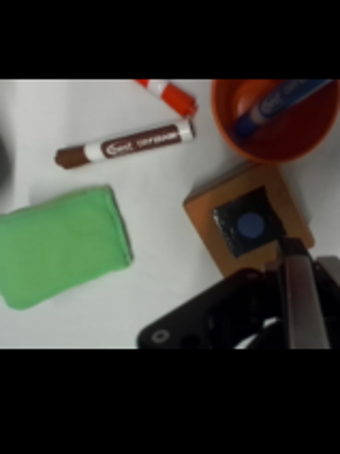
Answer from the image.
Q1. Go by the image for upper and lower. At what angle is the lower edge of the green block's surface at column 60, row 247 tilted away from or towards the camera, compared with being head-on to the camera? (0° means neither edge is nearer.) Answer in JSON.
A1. {"direction": "away", "degrees": 7}

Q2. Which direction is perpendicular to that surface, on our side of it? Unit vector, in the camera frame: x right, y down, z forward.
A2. [0.30, 0.06, -0.95]

